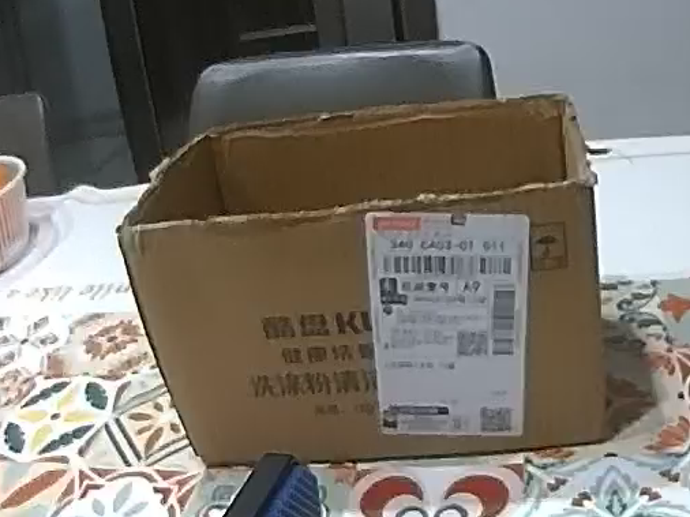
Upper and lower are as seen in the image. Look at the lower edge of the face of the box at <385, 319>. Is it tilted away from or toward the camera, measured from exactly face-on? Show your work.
Normal (right, down, forward): x=-0.16, y=0.47, z=-0.87
Result: Away.
